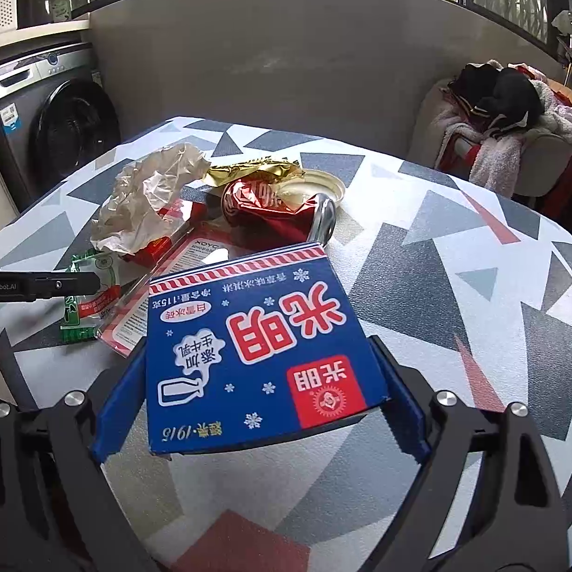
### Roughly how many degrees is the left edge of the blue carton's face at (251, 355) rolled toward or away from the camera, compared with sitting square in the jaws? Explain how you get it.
Normal (right, down, forward): x=-0.02, y=-0.62, z=-0.79
Line between the fingertips: x=1.00, y=0.00, z=0.09
Result: Away by 5°.

